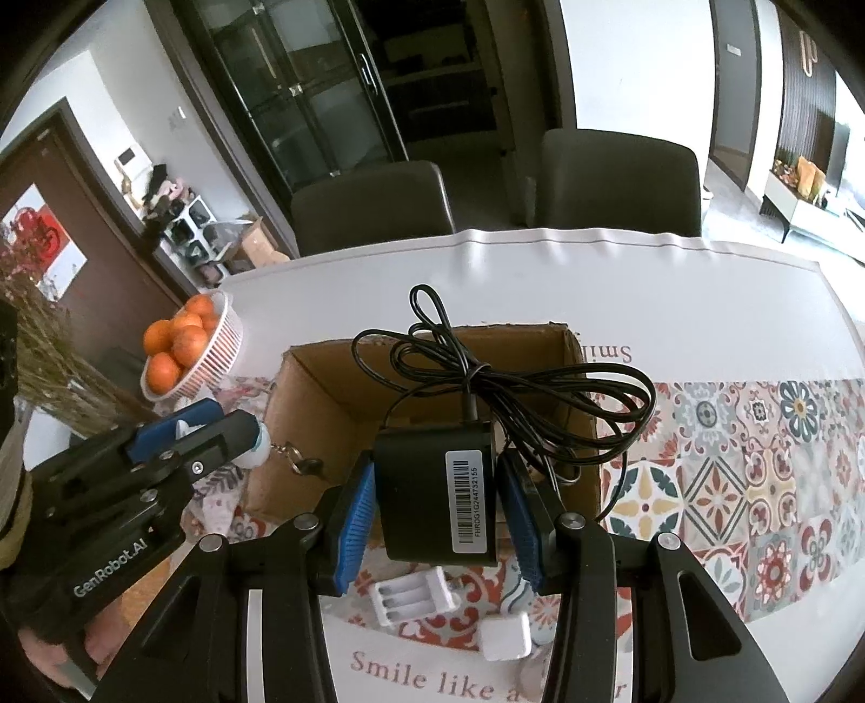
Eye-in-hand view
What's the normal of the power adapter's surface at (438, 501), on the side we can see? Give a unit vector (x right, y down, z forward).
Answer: (-0.20, -0.03, -0.98)
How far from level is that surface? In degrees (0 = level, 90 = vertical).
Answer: 34°
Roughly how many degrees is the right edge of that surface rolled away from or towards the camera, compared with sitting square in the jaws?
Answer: 11° towards
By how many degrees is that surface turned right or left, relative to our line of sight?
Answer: 12° left
